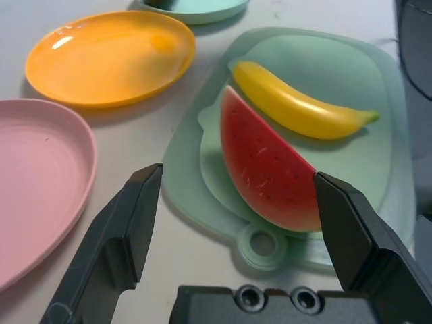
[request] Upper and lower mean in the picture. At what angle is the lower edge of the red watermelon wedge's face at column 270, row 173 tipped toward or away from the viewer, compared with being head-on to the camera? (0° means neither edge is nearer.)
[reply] 9° away
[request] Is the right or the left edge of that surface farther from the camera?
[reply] Left
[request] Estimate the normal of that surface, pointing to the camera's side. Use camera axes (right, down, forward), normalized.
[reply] [-0.80, 0.09, -0.60]
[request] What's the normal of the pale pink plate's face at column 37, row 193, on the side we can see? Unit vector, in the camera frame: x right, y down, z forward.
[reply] [-0.05, -0.58, -0.81]
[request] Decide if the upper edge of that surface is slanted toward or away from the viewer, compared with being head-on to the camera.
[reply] Away
